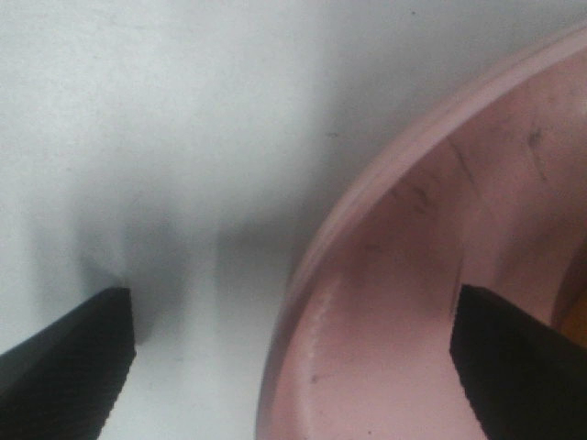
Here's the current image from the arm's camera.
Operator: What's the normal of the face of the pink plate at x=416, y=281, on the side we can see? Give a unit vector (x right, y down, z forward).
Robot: (0.13, 0.39, -0.91)
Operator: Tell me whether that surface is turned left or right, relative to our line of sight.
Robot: Right.
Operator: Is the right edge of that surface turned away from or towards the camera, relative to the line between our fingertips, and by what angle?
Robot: Away by 6°.
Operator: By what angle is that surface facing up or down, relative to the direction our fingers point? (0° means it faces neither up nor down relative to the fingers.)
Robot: 0°.
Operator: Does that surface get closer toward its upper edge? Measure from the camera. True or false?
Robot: True.
